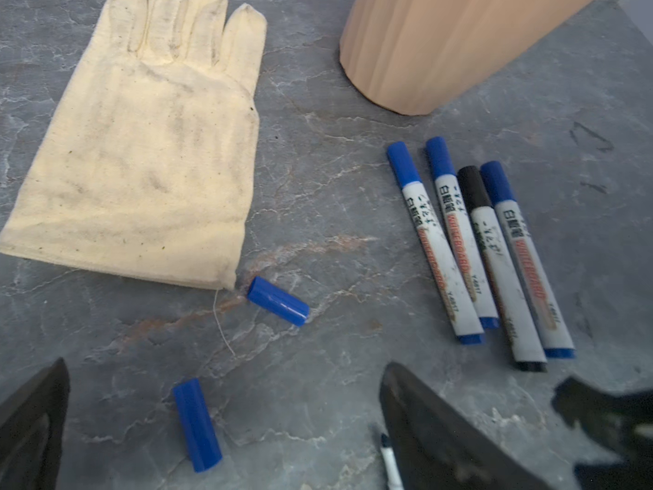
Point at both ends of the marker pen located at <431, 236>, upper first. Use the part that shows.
<395, 143> and <473, 344>
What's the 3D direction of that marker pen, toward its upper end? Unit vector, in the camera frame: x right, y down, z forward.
x=-0.22, y=-0.94, z=0.25
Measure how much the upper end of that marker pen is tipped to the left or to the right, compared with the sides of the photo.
21° to the left
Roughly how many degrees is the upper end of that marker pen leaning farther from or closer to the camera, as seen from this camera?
13° farther from the camera
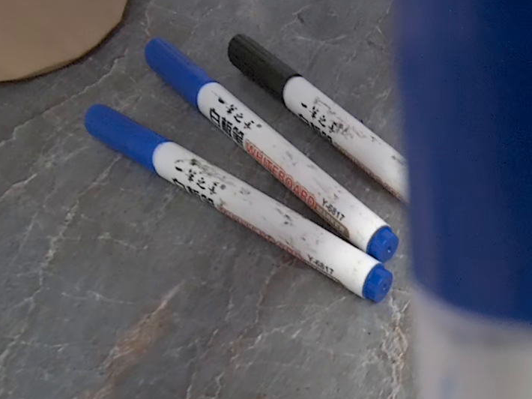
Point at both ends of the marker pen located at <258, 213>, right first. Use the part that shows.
<388, 290> and <87, 110>
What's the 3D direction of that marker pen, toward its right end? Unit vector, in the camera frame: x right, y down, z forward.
x=0.73, y=0.38, z=-0.57
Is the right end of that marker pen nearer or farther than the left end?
Nearer
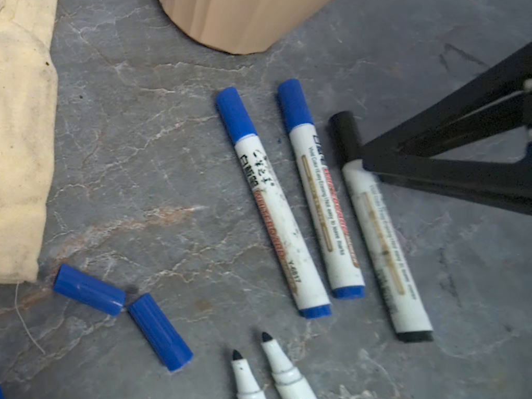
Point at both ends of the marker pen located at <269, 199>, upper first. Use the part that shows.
<223, 90> and <319, 317>
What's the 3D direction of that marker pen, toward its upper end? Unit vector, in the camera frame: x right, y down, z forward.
x=-0.36, y=-0.90, z=0.23
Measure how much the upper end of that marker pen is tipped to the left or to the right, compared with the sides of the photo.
23° to the left
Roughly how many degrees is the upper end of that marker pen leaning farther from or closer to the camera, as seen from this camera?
14° farther from the camera
